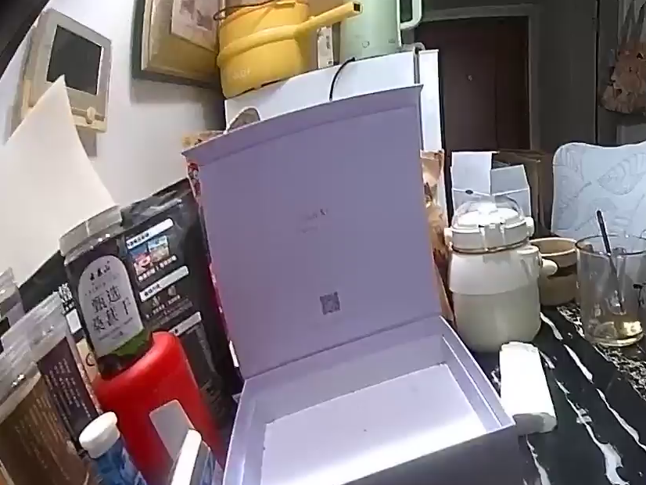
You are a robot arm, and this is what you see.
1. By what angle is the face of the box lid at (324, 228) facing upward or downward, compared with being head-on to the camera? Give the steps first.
Normal (right, down, forward): (-0.05, 0.04, -1.00)
Result: 1 deg downward
